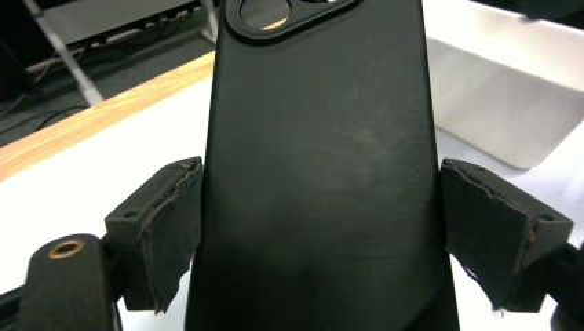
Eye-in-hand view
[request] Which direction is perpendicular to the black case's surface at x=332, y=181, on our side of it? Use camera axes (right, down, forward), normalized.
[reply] [0.00, -0.25, -0.97]
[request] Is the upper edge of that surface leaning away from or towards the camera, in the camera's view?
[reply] Away
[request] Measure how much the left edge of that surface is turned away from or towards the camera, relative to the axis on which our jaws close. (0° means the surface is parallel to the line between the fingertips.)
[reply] 0°
